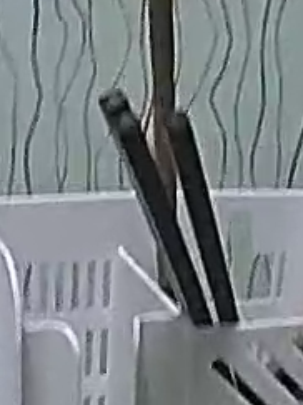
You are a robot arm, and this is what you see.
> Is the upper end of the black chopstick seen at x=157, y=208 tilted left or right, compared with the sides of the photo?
Left
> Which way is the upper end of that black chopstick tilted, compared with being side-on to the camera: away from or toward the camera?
Toward the camera
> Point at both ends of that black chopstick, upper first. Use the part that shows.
x=110, y=89 and x=203, y=327
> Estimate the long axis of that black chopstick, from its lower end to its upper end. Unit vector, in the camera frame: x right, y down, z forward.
x=-0.26, y=-0.68, z=-0.69
